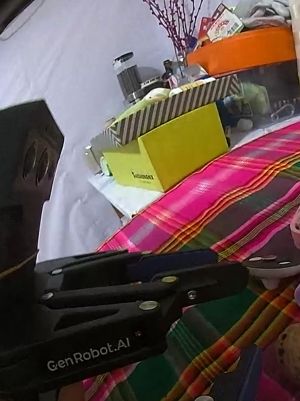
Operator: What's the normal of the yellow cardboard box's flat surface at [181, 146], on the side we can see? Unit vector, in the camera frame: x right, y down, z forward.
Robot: (0.39, 0.14, -0.91)
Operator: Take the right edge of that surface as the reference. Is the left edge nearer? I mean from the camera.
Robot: yes
